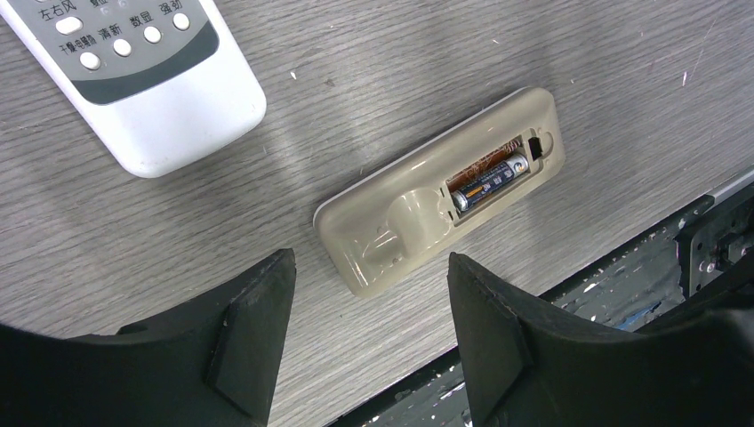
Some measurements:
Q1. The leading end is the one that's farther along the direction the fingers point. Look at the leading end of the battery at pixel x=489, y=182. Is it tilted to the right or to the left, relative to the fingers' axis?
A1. to the right

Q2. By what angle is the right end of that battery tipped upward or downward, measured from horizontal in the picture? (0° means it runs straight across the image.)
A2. upward by 33°

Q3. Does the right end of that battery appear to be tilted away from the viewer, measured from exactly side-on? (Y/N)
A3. Y

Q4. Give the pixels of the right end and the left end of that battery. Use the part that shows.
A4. x=526, y=158 and x=454, y=204

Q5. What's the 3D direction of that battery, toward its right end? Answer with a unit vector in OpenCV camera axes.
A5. (0.83, -0.51, 0.23)

